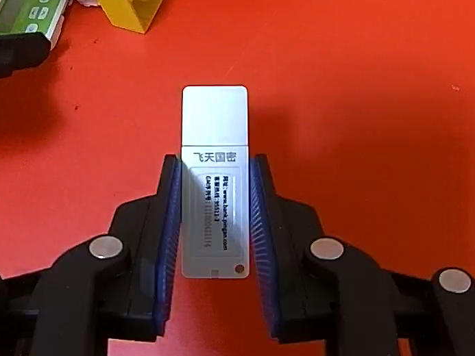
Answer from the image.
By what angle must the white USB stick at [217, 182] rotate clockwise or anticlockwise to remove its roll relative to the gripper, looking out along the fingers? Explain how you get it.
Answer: Ends: upper [216, 86]; lower [218, 278]
Axis, lower to upper (right, down, forward): (-0.02, -1.00, 0.06)
Fingers: (-0.06, -0.50, 0.86)
Result: Turn it clockwise by 1°
